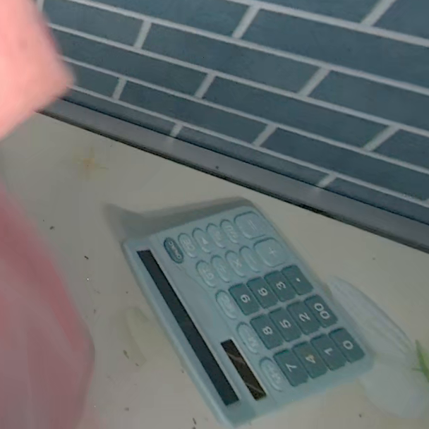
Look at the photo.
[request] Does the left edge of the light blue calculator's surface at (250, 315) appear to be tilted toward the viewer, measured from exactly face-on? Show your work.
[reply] Normal (right, down, forward): x=0.47, y=-0.43, z=-0.77
Result: Yes.
